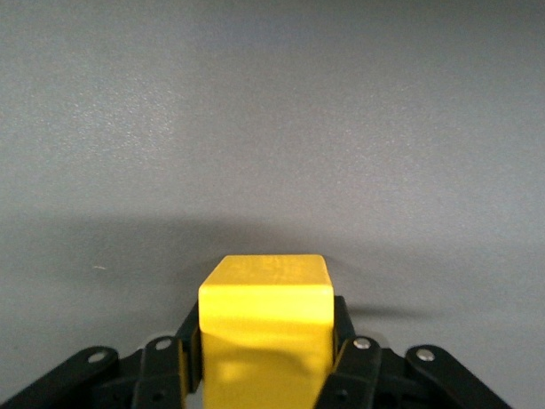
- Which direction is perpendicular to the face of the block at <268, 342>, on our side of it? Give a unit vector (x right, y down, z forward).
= x=-0.03, y=0.02, z=-1.00
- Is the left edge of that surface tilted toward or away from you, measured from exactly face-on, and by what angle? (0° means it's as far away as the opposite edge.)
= 2 deg away
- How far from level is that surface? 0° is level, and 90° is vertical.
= 3 deg
